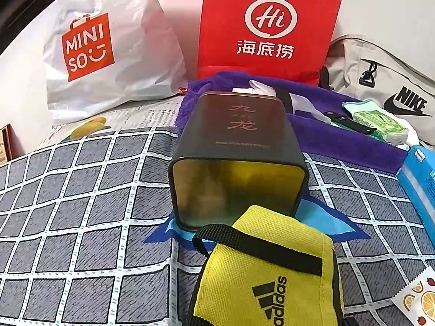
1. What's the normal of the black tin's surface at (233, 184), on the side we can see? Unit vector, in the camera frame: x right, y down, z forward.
(-0.07, 0.57, -0.82)
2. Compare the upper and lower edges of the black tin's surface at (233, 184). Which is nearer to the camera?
Upper
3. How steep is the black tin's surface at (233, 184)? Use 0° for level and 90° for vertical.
88 degrees
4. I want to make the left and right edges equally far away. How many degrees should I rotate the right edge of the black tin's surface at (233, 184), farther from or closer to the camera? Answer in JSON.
{"turn": "farther", "degrees": 1}
